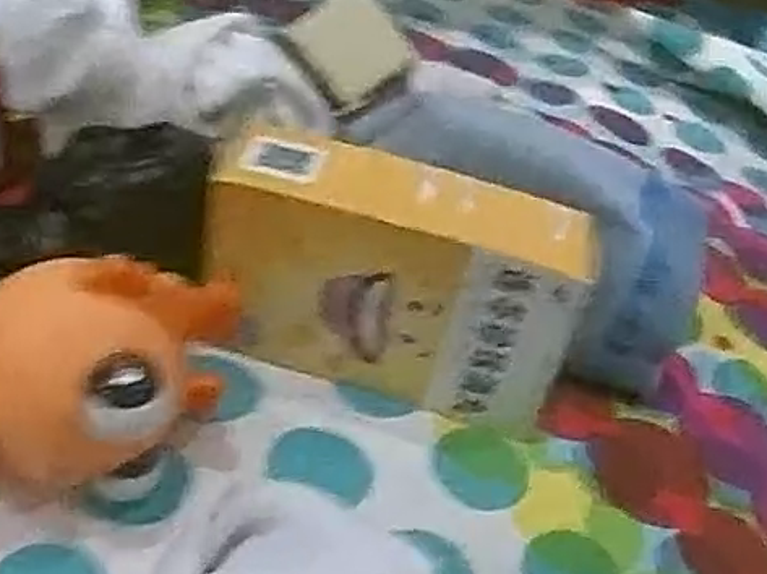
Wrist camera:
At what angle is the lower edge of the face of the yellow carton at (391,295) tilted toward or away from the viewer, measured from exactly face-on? away by 35°
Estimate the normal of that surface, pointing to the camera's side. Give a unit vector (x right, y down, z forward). (-0.17, 0.56, -0.81)
